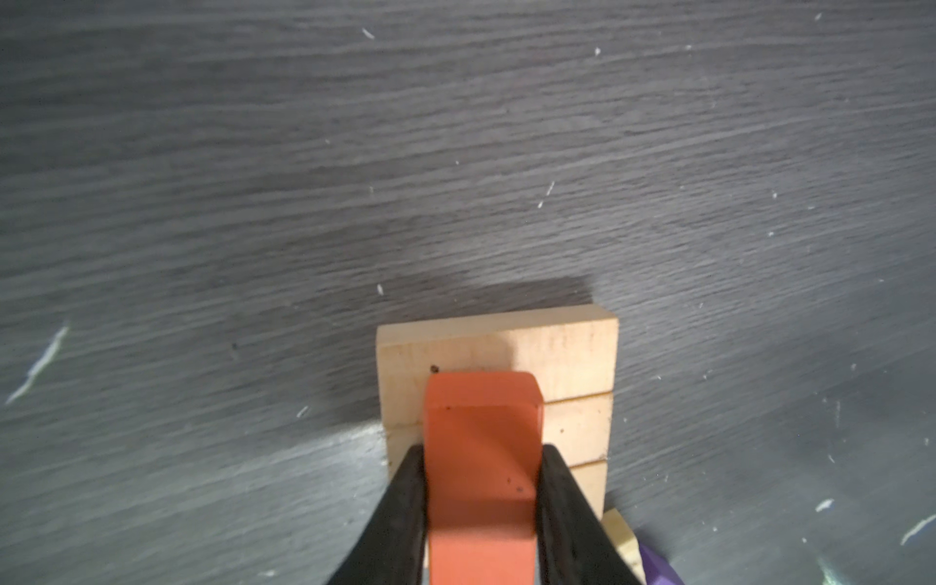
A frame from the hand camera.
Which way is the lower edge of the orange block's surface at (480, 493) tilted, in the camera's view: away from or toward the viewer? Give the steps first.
Normal (right, down, forward): (-0.02, 0.20, -0.98)
Result: Away.

